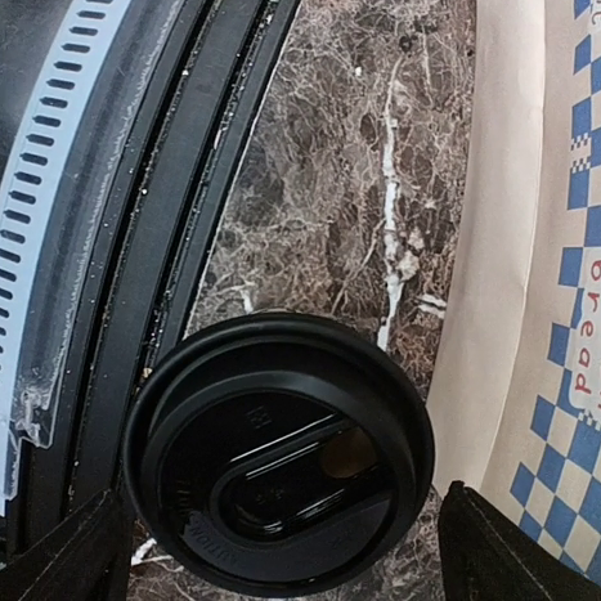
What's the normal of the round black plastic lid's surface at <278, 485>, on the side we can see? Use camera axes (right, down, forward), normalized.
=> [0.09, 0.15, -0.98]
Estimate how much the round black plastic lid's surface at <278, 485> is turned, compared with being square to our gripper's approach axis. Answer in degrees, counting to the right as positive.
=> 4
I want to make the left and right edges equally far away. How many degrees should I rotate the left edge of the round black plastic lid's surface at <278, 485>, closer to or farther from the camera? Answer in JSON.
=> {"turn": "farther", "degrees": 3}
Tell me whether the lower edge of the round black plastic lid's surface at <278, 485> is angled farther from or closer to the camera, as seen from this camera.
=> Farther.
